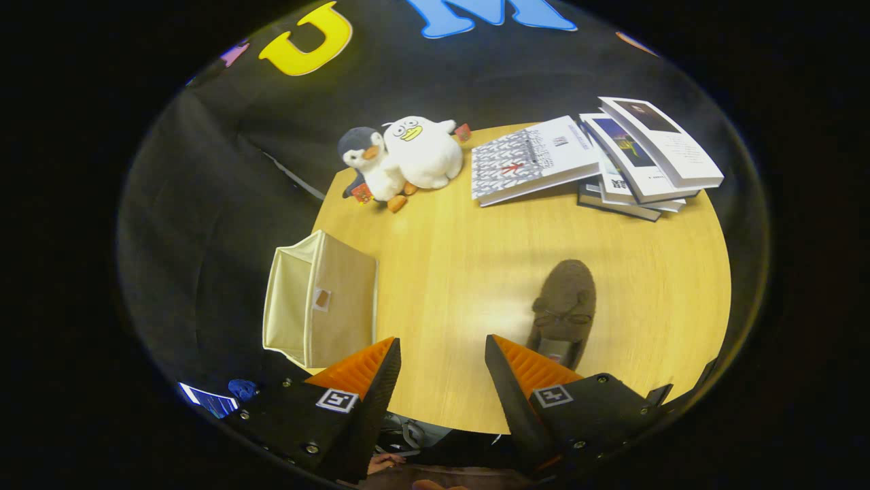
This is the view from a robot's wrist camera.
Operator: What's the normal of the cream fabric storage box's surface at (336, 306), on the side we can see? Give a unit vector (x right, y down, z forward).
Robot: x=0.92, y=-0.19, z=-0.34
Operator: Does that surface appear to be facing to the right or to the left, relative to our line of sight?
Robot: To the right.
